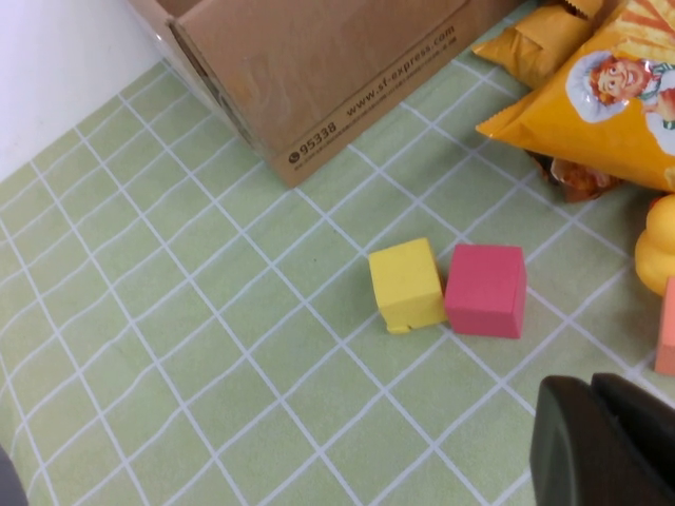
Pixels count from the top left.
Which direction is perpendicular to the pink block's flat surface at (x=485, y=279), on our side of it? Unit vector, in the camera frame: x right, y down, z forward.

[-0.36, -0.47, -0.80]

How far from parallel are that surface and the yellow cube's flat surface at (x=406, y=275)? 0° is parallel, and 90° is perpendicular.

2°.

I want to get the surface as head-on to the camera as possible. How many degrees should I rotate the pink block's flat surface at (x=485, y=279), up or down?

Turn it down by 26°.

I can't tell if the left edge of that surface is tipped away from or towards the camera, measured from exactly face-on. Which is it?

Away.

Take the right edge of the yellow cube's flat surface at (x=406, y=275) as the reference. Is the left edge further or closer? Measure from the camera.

Further.

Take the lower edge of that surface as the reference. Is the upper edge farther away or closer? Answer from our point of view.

Farther away.

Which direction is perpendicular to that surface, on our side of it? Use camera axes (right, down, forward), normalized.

[-0.33, -0.47, -0.82]

